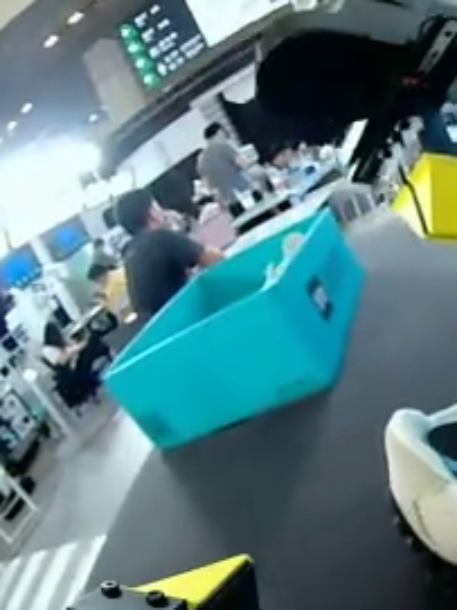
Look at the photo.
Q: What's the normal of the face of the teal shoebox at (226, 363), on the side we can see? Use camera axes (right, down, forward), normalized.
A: (-0.31, 0.43, -0.85)
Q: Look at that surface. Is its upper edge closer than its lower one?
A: Yes.
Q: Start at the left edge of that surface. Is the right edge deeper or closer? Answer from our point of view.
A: Closer.
